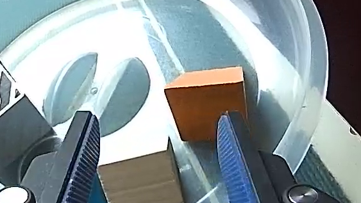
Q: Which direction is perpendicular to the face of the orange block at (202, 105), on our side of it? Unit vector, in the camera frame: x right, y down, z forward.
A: (-0.15, 0.74, -0.65)
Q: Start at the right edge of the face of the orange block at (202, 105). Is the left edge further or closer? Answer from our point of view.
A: Further
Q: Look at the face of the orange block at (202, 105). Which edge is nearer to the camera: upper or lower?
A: Upper
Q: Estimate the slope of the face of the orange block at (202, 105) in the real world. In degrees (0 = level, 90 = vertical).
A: 83 deg
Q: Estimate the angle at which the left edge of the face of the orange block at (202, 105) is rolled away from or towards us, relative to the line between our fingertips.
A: Away by 11 deg
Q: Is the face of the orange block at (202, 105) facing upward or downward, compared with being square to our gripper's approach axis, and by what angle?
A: Down by 22 deg
